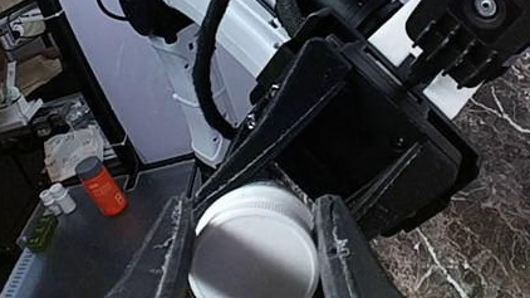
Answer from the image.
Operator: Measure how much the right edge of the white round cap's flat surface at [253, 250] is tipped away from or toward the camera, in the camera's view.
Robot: 4 degrees toward
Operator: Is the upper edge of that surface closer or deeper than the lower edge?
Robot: Closer
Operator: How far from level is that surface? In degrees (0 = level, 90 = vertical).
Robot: 59 degrees
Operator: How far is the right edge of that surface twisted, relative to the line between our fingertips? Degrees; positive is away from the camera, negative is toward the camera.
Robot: -3
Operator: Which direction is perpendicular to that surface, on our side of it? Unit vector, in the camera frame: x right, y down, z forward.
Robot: [-0.04, 0.08, -1.00]
